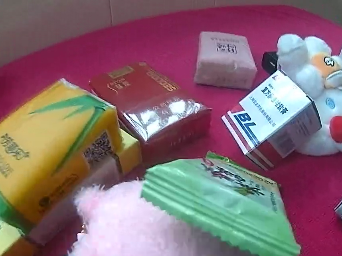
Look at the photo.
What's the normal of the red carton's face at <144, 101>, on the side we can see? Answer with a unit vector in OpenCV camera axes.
(0.00, -0.71, -0.70)

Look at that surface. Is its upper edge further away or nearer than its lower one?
Further away.

